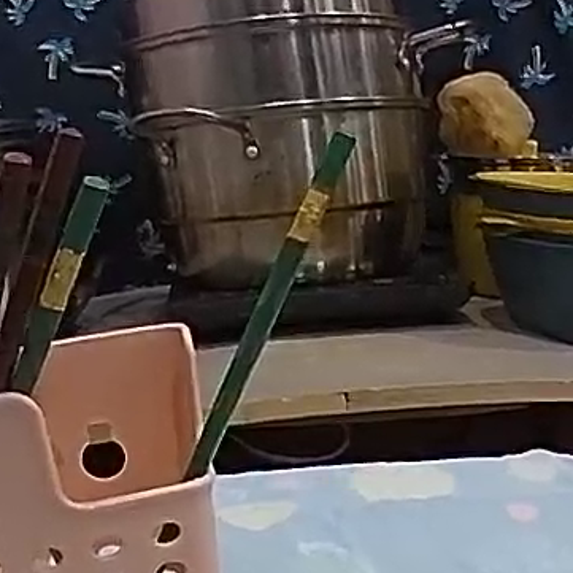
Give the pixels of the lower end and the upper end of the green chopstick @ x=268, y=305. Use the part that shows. x=191, y=482 and x=347, y=133
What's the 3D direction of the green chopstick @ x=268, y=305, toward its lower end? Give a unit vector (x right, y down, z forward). (-0.40, 0.92, -0.04)
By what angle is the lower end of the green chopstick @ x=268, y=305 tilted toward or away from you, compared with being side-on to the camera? 1 degree toward.
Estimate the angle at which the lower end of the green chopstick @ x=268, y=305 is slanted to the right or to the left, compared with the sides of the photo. 24 degrees left.
